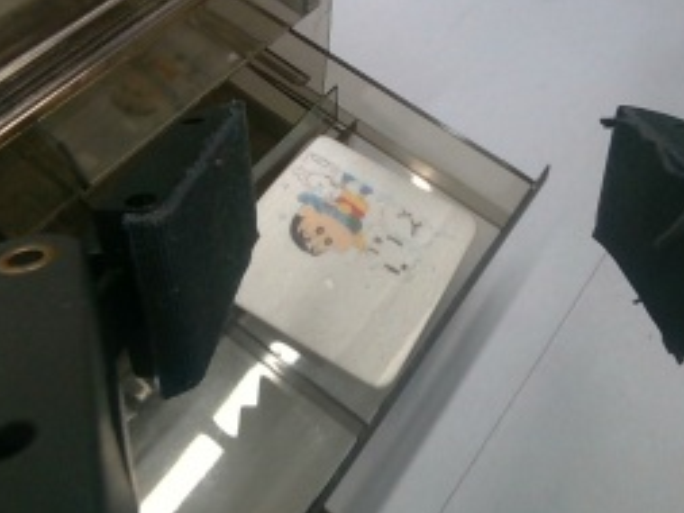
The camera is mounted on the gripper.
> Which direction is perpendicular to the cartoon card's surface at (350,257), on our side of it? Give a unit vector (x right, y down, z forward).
[0.05, -0.40, -0.91]
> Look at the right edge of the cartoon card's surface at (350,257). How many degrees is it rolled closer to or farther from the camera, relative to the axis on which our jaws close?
7° farther
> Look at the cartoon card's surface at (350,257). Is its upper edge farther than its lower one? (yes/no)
yes
